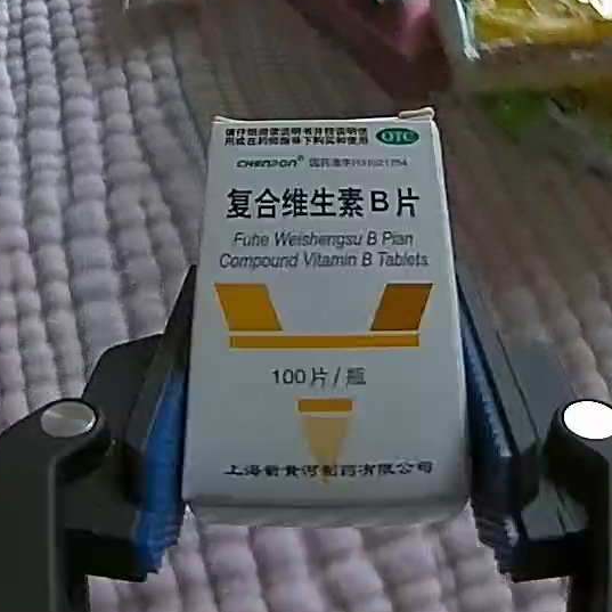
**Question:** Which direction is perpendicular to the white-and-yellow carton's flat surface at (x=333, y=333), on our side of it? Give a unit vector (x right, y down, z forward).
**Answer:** (-0.01, -0.36, -0.93)

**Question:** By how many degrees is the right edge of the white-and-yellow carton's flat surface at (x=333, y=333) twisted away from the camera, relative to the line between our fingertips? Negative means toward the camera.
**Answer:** -1

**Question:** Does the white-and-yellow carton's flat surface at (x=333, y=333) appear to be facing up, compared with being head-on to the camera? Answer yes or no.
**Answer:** Yes

